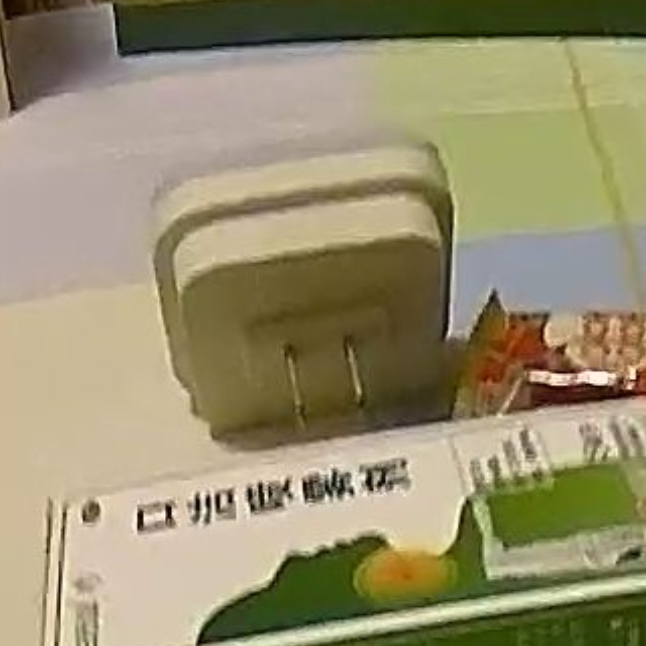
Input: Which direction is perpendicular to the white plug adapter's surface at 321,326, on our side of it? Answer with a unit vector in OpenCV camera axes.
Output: x=0.14, y=0.62, z=-0.77
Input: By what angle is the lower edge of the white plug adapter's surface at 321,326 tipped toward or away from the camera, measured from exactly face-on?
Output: away by 39 degrees
